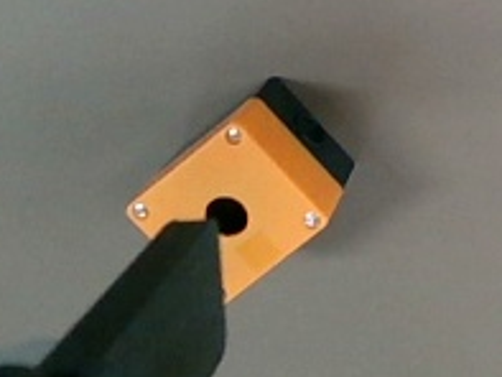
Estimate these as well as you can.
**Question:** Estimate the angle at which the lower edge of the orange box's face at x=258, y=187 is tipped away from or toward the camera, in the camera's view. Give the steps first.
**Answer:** Normal (right, down, forward): x=-0.27, y=0.43, z=-0.86
Result: 26 degrees away

